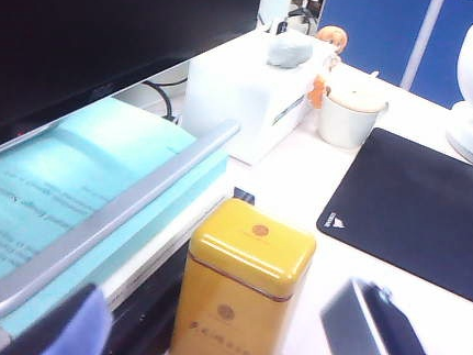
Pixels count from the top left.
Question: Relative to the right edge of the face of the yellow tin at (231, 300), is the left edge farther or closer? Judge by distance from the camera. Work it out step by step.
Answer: Normal (right, down, forward): x=-0.47, y=0.44, z=-0.76
Result: Farther.

